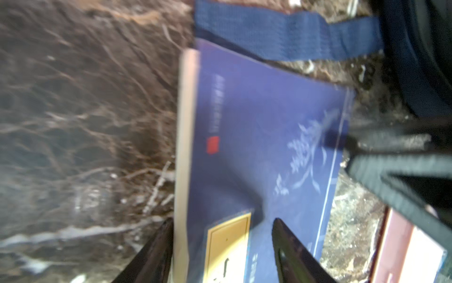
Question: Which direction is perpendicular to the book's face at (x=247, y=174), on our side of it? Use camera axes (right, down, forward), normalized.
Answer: [0.41, 0.15, -0.90]

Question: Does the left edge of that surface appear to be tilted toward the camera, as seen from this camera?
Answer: yes

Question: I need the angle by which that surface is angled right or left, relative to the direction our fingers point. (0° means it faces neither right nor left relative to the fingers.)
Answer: right by 23 deg

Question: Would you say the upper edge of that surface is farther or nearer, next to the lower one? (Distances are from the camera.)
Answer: nearer

